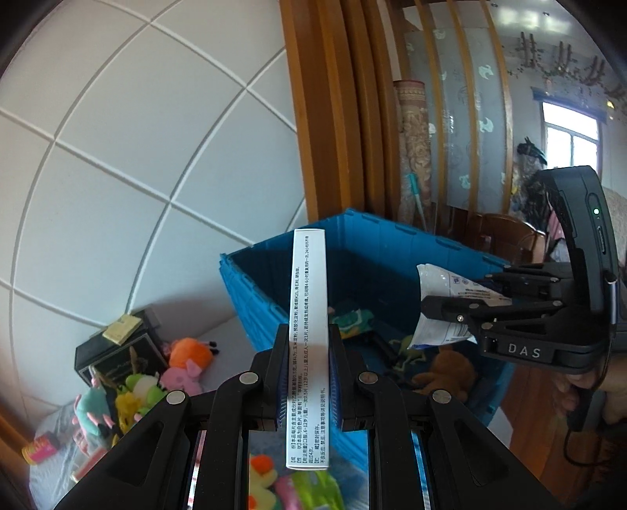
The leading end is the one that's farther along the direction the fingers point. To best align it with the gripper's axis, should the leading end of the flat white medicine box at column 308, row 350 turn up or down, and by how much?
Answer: Turn it down by 45 degrees.
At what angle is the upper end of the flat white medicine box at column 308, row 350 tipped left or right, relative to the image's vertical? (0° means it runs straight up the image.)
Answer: Right by 1 degree.
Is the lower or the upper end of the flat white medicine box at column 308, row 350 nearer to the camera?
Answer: Lower.
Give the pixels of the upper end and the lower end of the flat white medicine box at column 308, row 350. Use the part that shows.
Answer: column 310, row 228 and column 307, row 470
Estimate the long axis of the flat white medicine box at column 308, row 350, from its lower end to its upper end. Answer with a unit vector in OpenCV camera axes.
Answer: [0.00, -0.84, 0.54]
